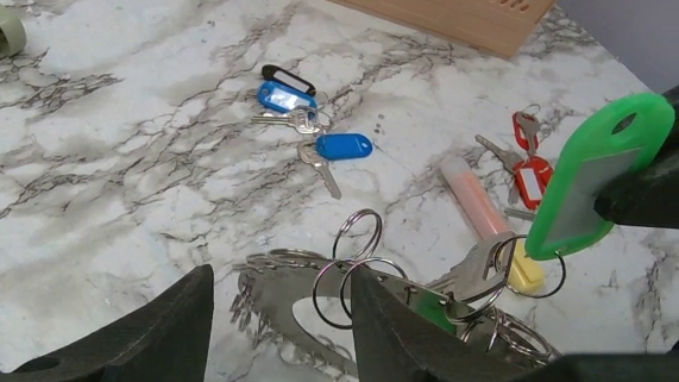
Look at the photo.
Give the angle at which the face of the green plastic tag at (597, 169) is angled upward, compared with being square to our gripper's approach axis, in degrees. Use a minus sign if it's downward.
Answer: 3
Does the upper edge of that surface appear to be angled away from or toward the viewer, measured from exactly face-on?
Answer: toward
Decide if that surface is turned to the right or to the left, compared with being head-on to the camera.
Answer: right
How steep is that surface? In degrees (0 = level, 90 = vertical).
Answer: 75°
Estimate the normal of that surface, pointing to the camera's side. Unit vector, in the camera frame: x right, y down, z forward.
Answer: [0.31, 0.66, -0.68]
